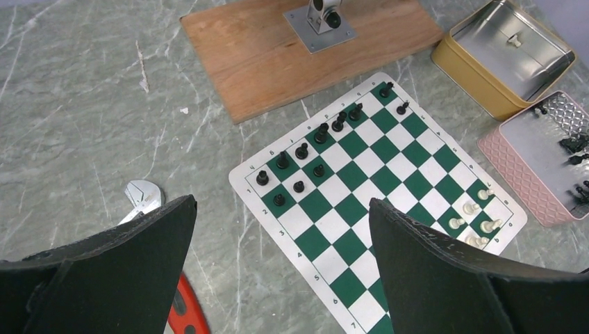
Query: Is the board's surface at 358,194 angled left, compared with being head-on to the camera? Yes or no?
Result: No.
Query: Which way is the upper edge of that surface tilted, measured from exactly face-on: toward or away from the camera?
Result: Away.
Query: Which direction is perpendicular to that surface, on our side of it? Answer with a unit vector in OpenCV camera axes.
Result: x=0.13, y=-0.36, z=-0.92
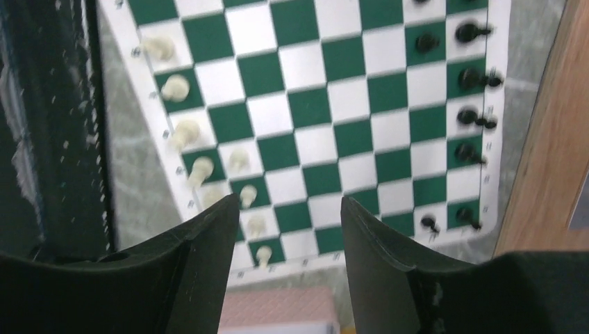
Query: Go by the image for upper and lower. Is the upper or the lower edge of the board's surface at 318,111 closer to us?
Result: Upper.
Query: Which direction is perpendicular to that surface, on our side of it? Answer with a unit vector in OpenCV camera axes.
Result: x=0.05, y=0.36, z=-0.93
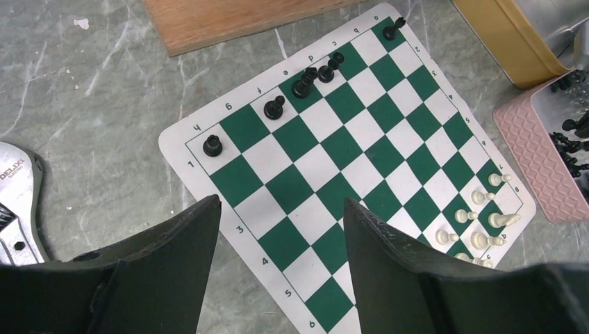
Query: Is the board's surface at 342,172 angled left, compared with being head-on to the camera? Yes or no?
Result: No.
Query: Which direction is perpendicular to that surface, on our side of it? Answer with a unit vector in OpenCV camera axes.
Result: x=0.29, y=-0.19, z=-0.94
